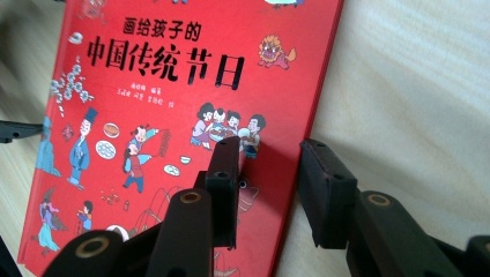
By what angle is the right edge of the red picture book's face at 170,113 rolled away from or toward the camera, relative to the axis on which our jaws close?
20 degrees toward the camera

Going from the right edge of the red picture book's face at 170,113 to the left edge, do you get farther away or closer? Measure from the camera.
farther away

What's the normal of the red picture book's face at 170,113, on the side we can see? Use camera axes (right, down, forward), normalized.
x=-0.34, y=-0.02, z=-0.94

